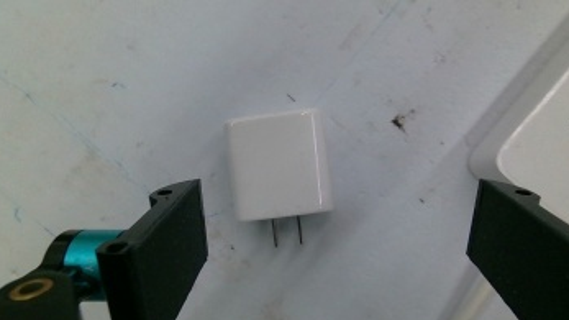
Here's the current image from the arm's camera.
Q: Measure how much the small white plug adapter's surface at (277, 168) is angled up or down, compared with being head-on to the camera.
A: 4 degrees up
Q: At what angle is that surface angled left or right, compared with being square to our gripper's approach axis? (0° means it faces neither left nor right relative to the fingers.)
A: 3 degrees left
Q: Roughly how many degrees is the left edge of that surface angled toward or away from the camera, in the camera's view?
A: 7 degrees away
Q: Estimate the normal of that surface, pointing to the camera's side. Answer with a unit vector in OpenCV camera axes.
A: (-0.11, -0.09, -0.99)
